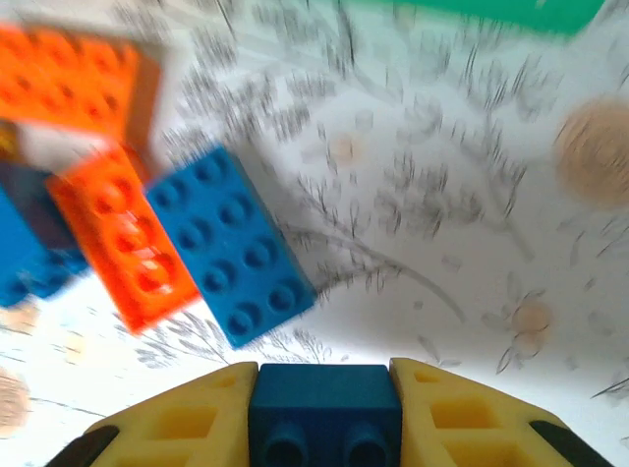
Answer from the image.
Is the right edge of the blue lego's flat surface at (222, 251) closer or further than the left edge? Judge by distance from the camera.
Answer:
Closer
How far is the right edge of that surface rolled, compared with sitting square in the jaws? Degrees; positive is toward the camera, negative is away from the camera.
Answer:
4
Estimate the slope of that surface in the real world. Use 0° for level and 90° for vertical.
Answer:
2 degrees
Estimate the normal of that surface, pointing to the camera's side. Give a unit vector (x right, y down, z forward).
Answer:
(-0.08, -0.01, -1.00)
